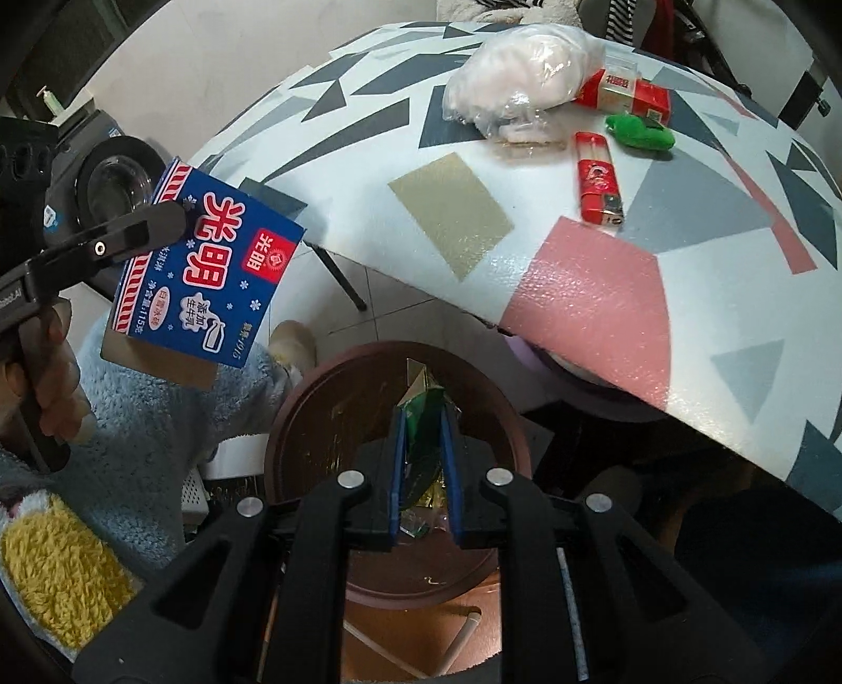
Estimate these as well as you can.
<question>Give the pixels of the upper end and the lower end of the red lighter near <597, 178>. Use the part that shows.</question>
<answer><587, 131> and <604, 226></answer>
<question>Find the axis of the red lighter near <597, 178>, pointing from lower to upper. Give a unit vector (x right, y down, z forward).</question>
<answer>[0.26, -0.90, 0.34]</answer>
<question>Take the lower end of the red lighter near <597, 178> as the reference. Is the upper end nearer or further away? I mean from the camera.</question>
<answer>further away</answer>
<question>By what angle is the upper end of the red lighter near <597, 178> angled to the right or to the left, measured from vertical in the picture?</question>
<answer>left by 10°</answer>
